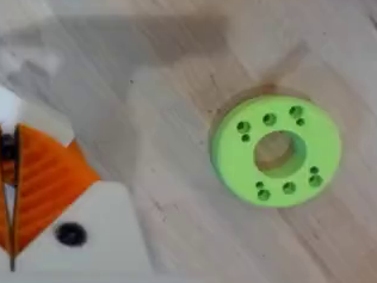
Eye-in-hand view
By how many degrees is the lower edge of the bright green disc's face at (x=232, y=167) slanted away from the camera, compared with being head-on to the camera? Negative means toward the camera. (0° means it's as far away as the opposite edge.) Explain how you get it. Normal (right, down, forward): x=0.25, y=0.23, z=-0.94
Result: 17
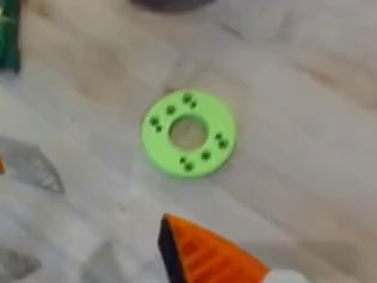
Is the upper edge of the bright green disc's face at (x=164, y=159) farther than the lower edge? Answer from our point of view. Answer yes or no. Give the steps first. Normal (right, down, forward): x=0.03, y=-0.21, z=-0.98
Result: Yes
